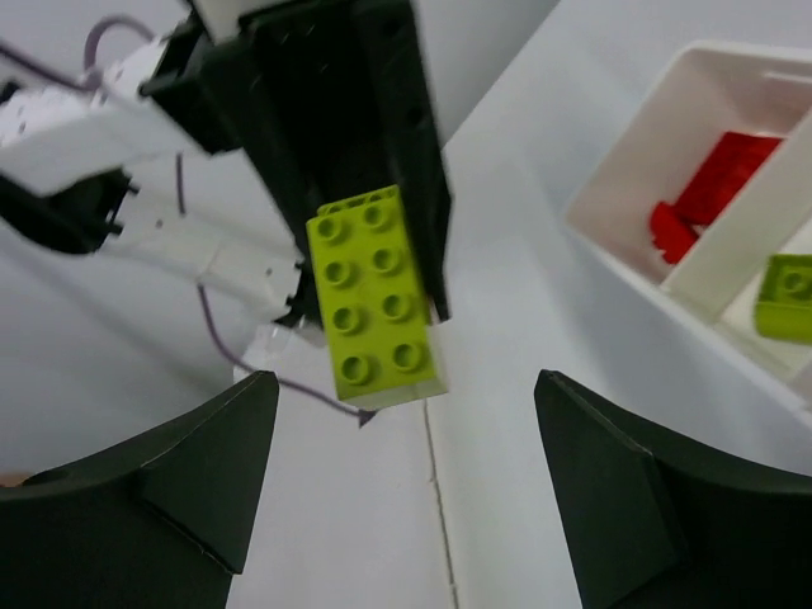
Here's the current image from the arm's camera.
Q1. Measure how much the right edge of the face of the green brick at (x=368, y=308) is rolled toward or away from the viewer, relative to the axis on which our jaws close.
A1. 10 deg toward the viewer

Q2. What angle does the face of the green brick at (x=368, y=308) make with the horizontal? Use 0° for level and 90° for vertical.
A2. 45 deg

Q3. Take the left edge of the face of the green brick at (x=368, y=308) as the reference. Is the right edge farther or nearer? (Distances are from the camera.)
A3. nearer

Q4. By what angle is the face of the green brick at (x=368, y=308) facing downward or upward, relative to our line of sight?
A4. 18 deg upward

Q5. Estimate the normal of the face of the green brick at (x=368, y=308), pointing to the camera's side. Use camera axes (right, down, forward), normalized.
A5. (-0.18, -0.32, -0.93)

